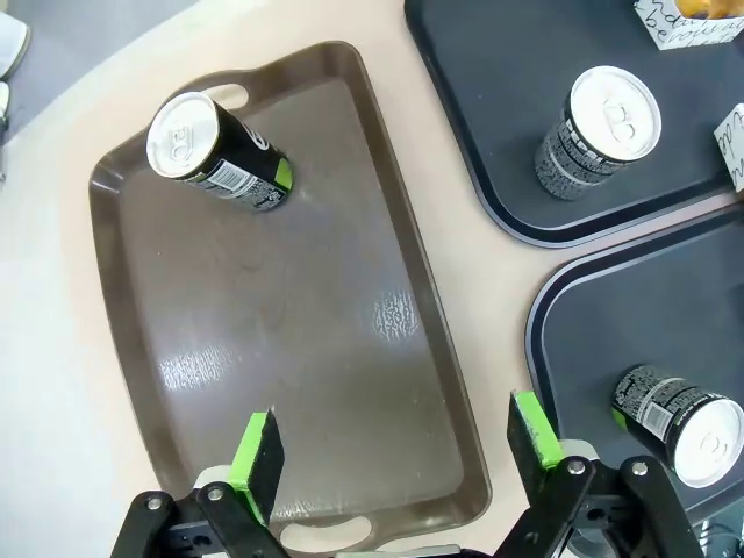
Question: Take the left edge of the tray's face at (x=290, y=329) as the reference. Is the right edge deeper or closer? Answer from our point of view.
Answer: closer

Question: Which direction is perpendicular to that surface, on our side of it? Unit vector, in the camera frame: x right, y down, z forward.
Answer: x=-0.18, y=-0.01, z=-0.98

